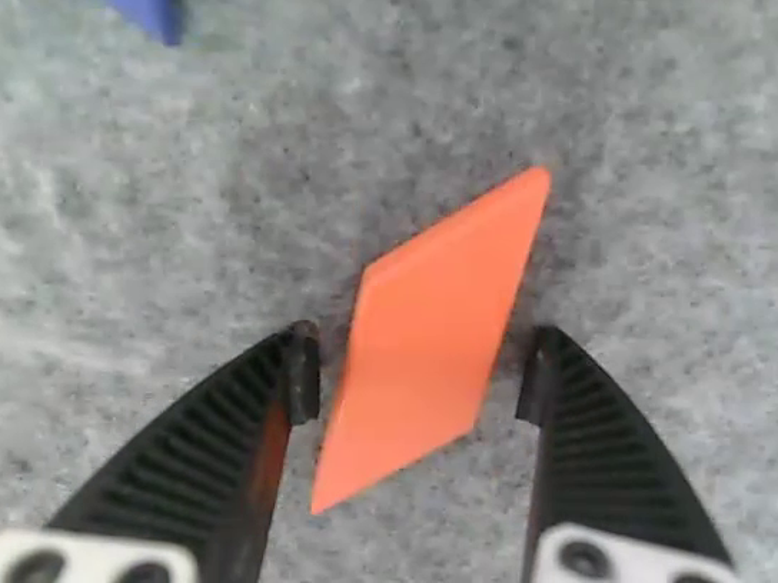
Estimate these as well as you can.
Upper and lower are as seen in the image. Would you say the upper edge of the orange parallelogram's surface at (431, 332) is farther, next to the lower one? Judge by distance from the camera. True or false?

False.

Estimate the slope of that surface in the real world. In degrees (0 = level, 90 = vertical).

4 deg.

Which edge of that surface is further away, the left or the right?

The right edge.

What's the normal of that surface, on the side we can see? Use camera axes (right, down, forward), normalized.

[0.10, 0.40, -0.91]

